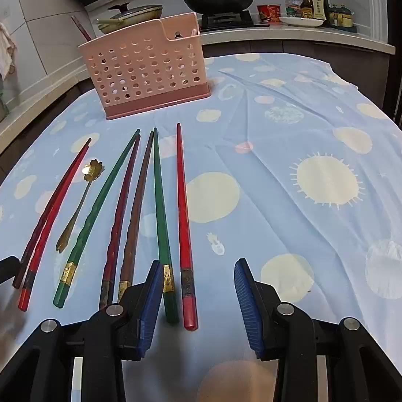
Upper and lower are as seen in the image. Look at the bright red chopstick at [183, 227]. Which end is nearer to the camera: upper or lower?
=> The lower end
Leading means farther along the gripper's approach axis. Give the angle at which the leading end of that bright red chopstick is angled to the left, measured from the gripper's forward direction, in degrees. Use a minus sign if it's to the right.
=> 6
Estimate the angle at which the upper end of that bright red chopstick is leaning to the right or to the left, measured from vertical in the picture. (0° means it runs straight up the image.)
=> To the left by 4°
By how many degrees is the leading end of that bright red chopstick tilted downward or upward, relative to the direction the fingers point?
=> Upward by 34°
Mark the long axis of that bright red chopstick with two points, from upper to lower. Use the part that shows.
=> [178, 123] and [191, 330]
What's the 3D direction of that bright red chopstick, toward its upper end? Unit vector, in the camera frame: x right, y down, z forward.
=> x=-0.10, y=-0.72, z=0.68
